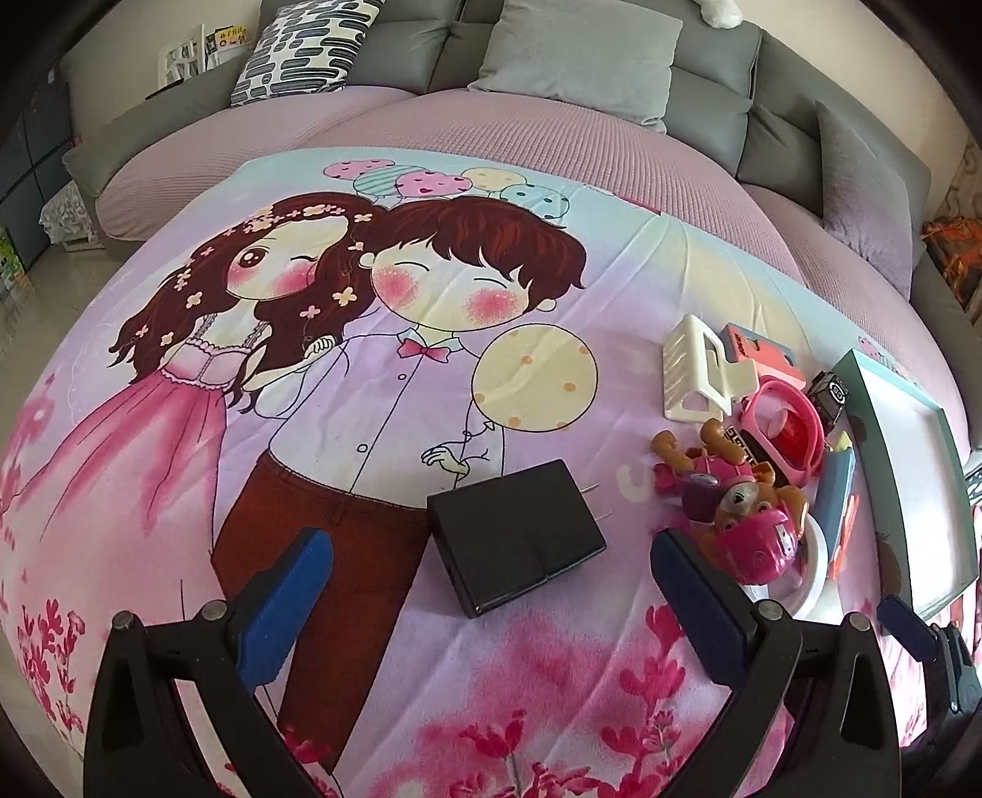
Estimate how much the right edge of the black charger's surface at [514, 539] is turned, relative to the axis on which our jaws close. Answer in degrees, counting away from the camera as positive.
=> 9
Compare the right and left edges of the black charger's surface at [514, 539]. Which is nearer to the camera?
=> the left edge
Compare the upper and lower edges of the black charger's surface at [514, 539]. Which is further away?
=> the upper edge
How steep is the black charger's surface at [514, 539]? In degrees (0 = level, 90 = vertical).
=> 4°
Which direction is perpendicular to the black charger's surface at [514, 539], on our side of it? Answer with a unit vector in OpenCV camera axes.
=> (0.18, -0.58, -0.80)
